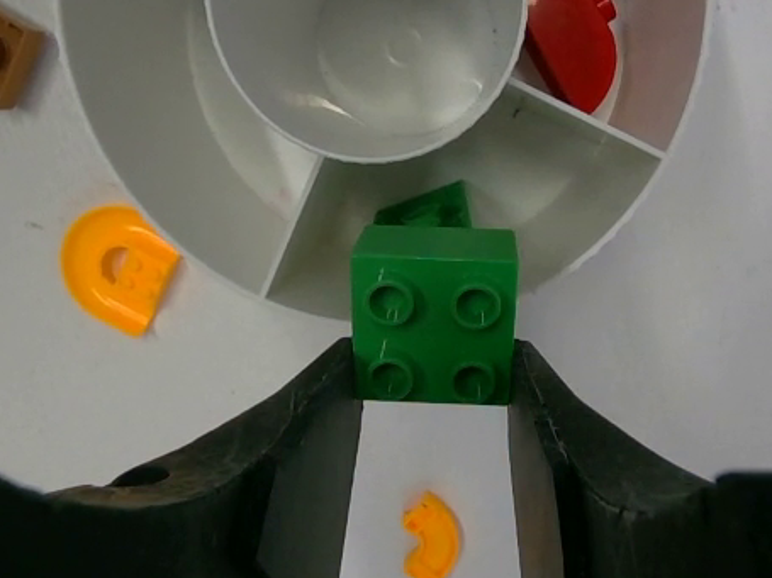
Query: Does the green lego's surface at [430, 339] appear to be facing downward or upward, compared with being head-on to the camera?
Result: down
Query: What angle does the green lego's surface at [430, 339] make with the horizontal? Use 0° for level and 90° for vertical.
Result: 5°
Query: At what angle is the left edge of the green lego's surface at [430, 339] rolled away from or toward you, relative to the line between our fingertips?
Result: 2° away
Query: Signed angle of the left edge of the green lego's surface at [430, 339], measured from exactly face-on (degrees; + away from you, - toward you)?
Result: 5
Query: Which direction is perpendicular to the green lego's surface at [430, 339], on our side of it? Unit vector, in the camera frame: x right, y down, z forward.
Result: (-0.15, 0.34, -0.93)
